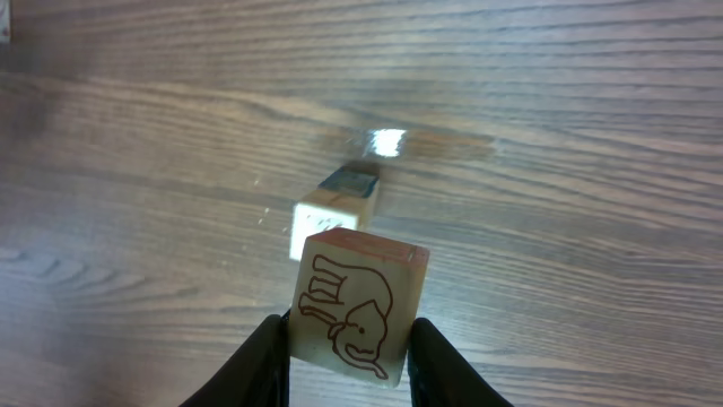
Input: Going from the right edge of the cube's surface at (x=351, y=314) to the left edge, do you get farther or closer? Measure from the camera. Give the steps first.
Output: Normal (right, down, forward): x=-0.12, y=-0.05, z=-0.99
Result: Farther.
